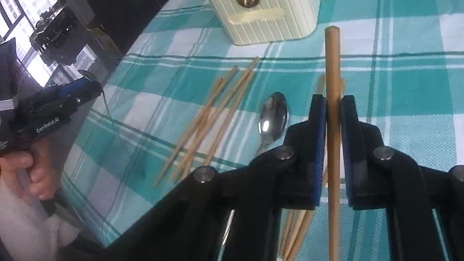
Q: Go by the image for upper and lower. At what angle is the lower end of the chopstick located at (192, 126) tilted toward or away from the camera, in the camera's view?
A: 6 degrees toward the camera
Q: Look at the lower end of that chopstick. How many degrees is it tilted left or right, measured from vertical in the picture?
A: 33 degrees left
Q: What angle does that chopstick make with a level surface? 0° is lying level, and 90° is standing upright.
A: 0 degrees
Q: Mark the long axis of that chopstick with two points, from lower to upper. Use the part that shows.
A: (153, 187) and (234, 65)
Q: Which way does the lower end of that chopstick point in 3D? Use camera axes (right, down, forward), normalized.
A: (-0.53, 0.83, -0.17)
